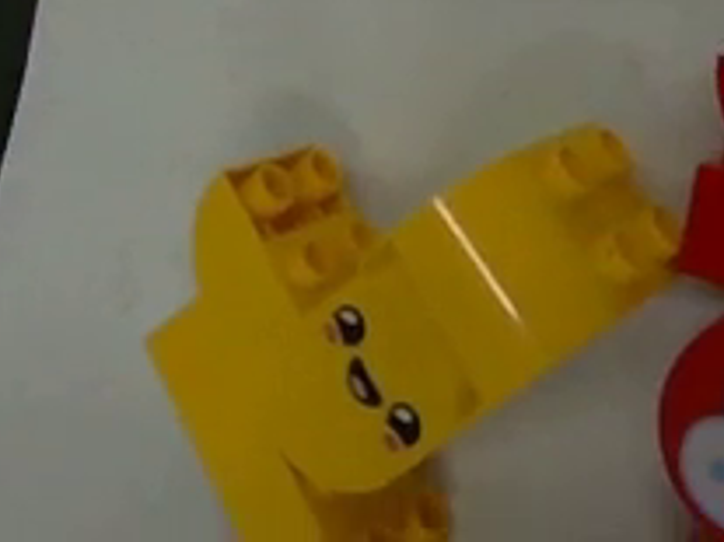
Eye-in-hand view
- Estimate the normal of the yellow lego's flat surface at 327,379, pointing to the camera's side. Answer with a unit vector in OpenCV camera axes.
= x=-0.59, y=0.22, z=-0.78
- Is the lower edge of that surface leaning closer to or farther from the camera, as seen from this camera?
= Farther
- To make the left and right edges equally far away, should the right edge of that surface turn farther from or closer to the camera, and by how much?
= Turn it 39° farther from the camera
